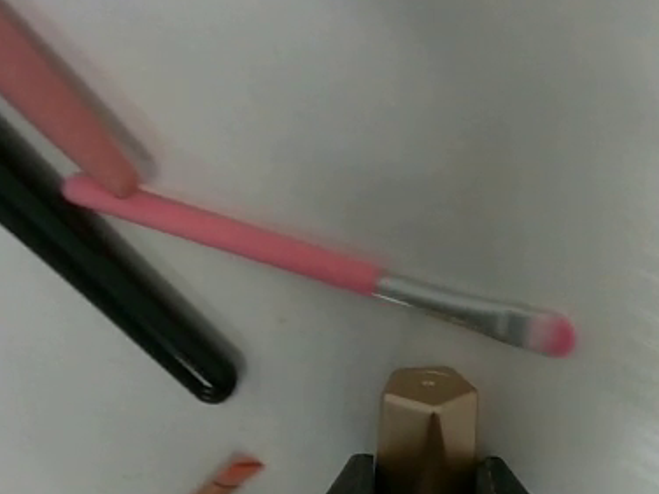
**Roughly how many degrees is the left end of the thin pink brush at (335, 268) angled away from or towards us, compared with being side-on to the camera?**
15° away

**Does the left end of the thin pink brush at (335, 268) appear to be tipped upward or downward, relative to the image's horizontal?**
up

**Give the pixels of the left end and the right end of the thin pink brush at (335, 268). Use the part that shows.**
(64, 182) and (574, 344)

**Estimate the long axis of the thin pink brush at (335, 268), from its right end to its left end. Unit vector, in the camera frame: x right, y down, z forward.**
[-0.93, -0.28, 0.25]

